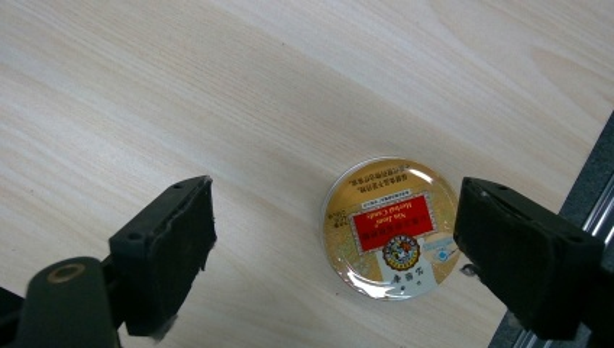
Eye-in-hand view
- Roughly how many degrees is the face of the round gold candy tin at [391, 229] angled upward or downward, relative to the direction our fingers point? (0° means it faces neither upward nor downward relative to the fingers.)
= up by 18°
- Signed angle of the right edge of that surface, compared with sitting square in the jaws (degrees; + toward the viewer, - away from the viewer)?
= -2
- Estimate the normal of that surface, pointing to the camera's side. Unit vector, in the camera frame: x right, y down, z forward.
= (0.05, 0.00, -1.00)
